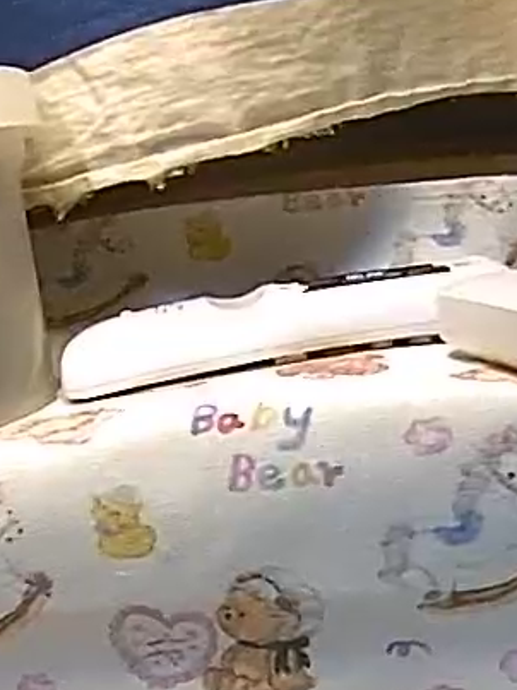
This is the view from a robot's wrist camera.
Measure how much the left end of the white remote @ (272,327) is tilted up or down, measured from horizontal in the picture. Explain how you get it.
Ends: left (54,371); right (493,299)
Result: 9 degrees down
